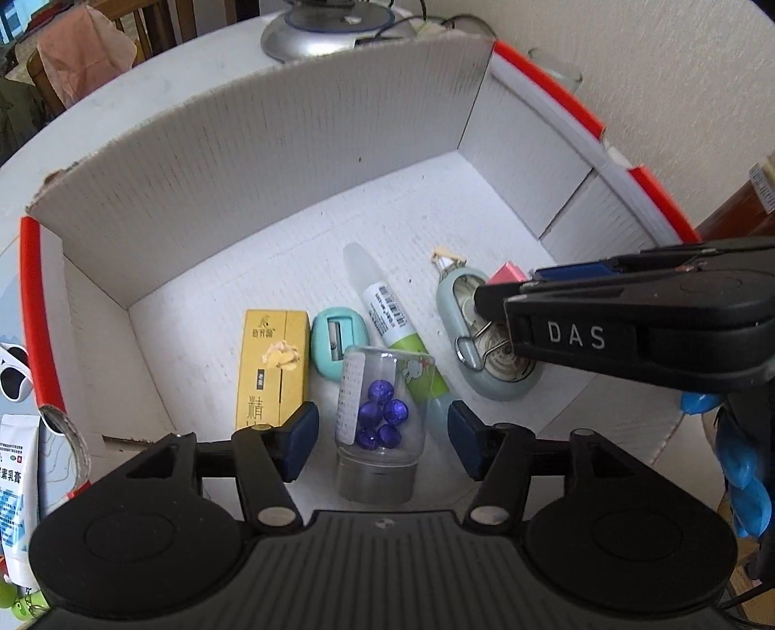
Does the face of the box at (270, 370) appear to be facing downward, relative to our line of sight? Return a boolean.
false
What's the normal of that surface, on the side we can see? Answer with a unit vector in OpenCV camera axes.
x=0.14, y=-0.36, z=-0.92
